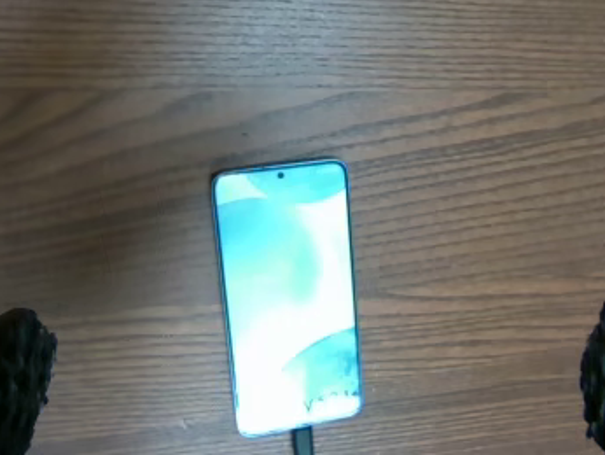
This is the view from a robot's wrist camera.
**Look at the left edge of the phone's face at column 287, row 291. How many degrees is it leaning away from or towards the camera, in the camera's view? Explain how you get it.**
Normal (right, down, forward): [0.19, 0.30, -0.94]
Result: Towards by 10 degrees.

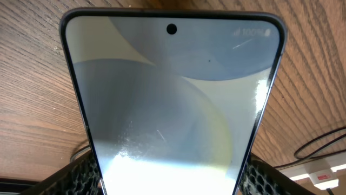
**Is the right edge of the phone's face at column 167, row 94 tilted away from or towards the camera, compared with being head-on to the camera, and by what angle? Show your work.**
Normal (right, down, forward): [-0.03, 0.48, -0.88]
Result: Towards by 3 degrees.

